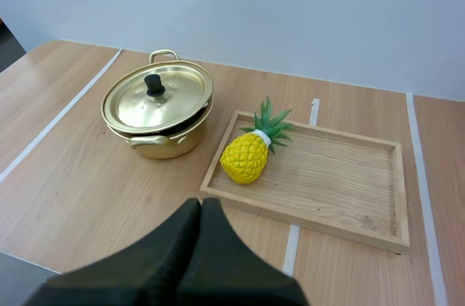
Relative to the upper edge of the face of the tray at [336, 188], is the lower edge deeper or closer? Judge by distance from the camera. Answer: Closer.
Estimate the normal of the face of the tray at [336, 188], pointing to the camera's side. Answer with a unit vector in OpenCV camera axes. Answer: x=-0.05, y=-0.60, z=-0.80
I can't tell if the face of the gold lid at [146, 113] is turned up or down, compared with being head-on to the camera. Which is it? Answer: Up.
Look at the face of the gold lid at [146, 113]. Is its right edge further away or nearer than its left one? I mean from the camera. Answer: Nearer.
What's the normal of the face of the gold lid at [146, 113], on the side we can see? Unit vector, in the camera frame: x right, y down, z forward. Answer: x=-0.12, y=-0.63, z=-0.77
